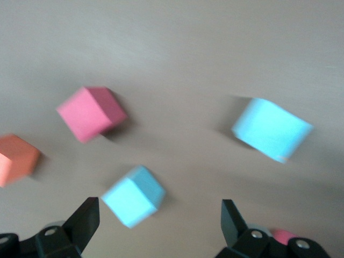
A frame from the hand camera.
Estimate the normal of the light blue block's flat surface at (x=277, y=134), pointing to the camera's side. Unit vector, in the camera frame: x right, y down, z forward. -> (-0.18, 0.18, -0.97)
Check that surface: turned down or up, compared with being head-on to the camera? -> Down
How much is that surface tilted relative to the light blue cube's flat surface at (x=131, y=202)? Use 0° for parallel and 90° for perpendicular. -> 0 degrees
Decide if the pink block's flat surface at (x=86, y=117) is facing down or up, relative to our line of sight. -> Down
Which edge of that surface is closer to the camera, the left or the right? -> Right
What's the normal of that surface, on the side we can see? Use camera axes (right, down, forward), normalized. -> (-0.19, 0.18, -0.96)
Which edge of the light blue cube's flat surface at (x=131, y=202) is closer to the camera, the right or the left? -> Right
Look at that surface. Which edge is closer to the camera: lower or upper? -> Upper
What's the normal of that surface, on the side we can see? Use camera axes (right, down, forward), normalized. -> (-0.18, 0.18, -0.97)
